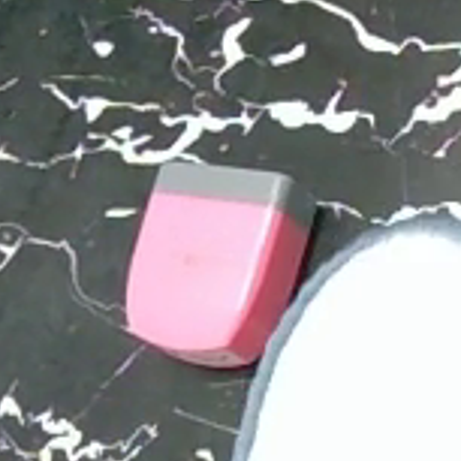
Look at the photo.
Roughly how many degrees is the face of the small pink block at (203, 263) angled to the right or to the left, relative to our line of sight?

32° to the left

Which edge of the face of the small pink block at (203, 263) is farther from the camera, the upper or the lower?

the upper edge

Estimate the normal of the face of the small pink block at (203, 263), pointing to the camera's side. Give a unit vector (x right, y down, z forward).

(-0.48, -0.32, -0.82)

